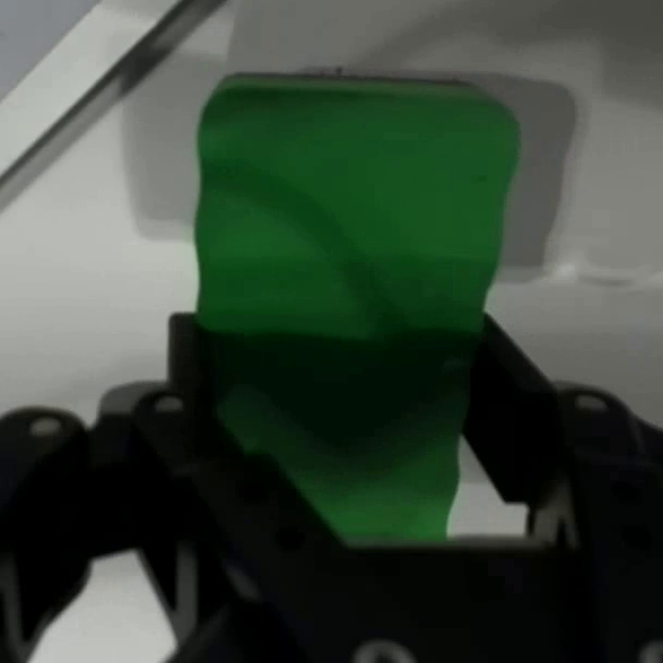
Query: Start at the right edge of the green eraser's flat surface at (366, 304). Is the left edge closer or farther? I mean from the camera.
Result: closer
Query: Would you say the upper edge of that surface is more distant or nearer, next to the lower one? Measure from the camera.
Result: nearer
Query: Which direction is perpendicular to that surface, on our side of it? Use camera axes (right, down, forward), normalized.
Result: (0.11, 0.37, -0.92)
